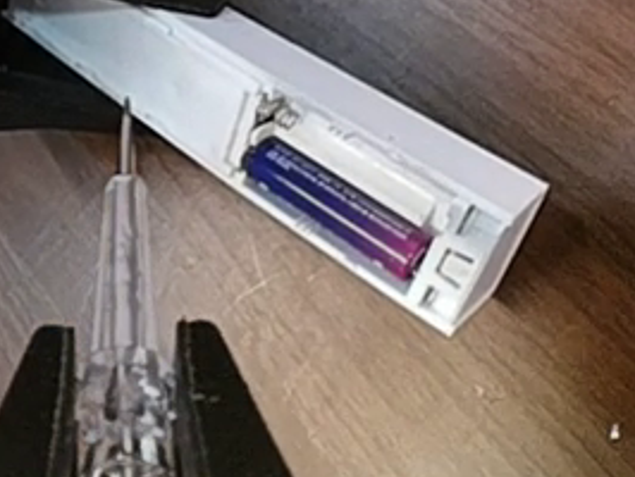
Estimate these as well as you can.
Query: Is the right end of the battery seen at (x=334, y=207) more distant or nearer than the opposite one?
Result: Nearer
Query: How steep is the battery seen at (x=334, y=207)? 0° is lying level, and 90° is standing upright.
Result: 4°
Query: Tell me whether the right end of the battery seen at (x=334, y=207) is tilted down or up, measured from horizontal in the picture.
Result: Down
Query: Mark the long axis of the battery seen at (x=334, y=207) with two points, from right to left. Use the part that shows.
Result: (x=422, y=262) and (x=247, y=152)
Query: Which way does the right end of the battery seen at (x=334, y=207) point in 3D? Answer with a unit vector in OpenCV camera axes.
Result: (0.77, 0.52, -0.36)
